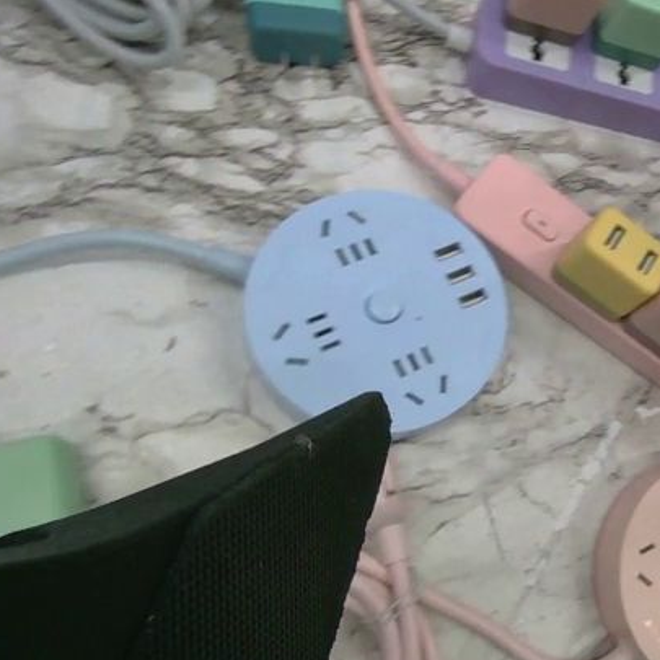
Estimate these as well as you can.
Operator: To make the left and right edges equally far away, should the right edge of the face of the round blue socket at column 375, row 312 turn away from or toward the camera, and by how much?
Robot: turn it 6 degrees toward the camera
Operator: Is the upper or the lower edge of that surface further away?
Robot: upper
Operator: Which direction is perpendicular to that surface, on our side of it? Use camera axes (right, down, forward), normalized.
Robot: x=0.05, y=-0.24, z=-0.97
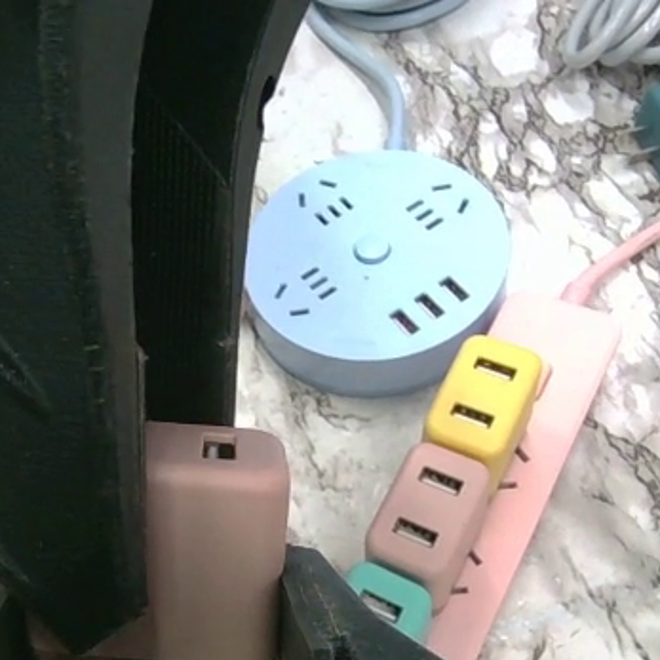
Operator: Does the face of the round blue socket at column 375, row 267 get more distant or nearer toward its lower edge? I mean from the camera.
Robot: nearer
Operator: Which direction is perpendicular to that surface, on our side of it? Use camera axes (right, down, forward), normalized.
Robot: x=-0.08, y=-0.55, z=-0.83
